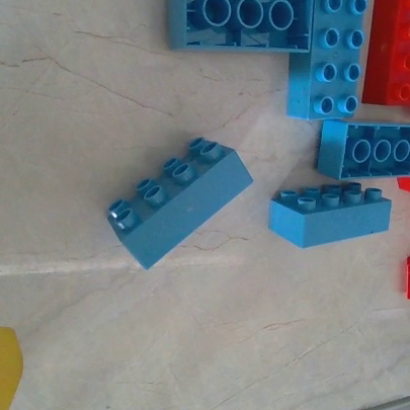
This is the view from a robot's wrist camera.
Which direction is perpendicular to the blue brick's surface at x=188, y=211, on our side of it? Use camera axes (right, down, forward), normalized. (0.38, 0.27, -0.88)
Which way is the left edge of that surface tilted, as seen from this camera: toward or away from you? Toward
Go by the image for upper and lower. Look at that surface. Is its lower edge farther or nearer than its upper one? Farther
